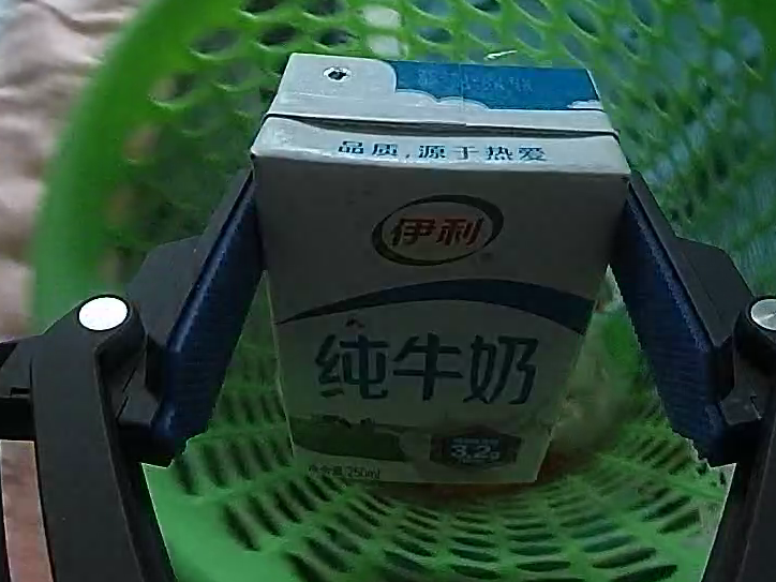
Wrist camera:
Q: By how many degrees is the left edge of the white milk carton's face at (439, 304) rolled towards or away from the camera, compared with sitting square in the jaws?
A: 0 deg.
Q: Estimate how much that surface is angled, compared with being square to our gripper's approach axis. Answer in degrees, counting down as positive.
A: 4
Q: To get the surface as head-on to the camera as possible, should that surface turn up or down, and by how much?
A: Turn it up by 44 deg.
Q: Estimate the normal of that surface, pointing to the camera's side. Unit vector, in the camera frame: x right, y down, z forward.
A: x=-0.06, y=0.68, z=-0.73
